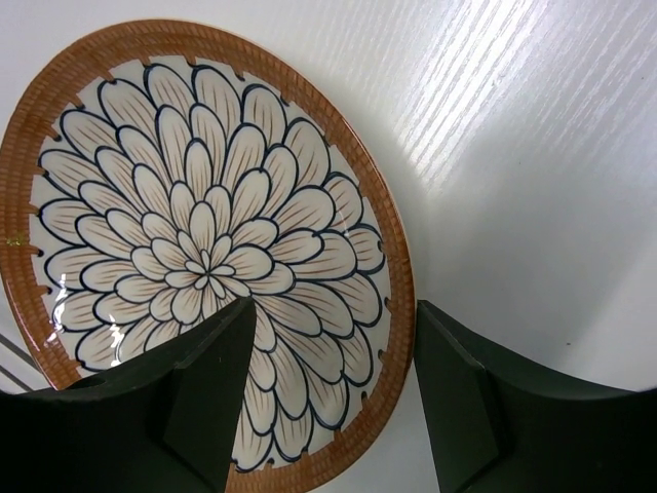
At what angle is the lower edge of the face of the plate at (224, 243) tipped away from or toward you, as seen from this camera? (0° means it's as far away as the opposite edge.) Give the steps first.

Normal (right, down, forward): x=-0.34, y=0.23, z=-0.91
Result: away from me by 16°

